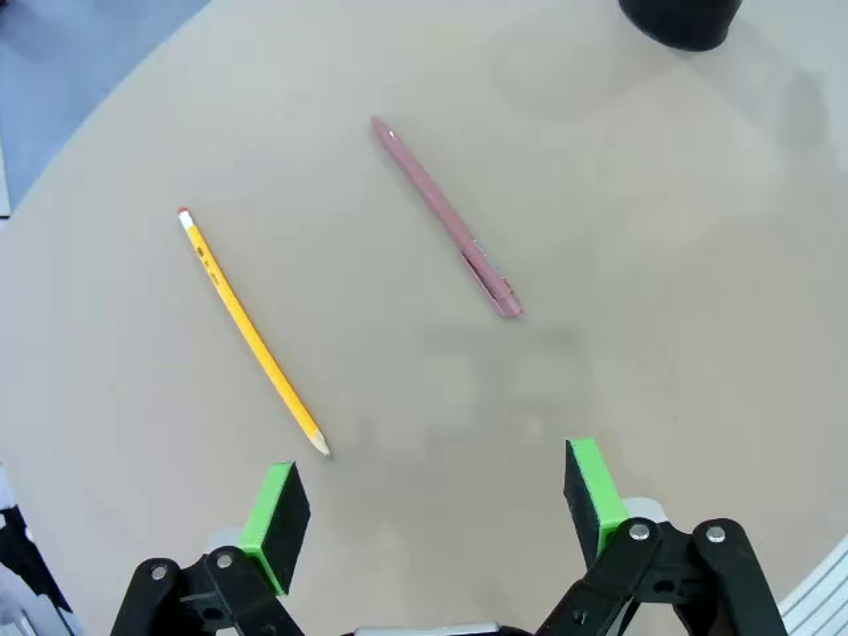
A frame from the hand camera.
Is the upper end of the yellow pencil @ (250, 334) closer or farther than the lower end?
farther
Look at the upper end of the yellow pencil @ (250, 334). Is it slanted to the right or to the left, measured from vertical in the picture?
to the left
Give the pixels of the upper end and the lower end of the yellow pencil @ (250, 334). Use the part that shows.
(180, 209) and (329, 455)
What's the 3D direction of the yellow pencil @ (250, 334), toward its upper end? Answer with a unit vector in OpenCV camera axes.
[-0.59, -0.79, 0.19]
